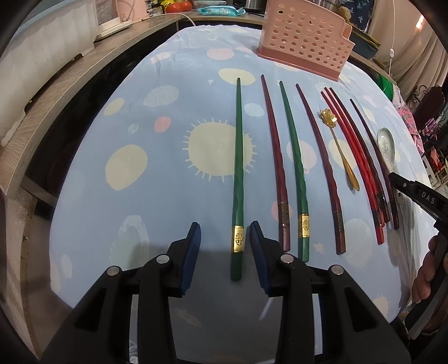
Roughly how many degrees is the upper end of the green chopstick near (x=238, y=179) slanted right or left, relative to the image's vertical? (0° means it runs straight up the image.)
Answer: right by 1 deg
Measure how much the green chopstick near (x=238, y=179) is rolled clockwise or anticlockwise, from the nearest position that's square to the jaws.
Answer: clockwise by 4 deg
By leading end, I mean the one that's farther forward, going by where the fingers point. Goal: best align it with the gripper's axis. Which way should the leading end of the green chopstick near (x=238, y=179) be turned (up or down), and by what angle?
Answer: turn it down by 48 deg
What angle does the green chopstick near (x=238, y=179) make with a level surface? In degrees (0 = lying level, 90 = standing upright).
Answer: 1 deg
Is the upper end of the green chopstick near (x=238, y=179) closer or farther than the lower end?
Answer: farther
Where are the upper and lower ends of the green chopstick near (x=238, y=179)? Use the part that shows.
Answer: (x=238, y=77) and (x=235, y=280)
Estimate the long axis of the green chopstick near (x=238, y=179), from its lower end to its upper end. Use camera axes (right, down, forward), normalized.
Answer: [0.05, -0.89, 0.45]
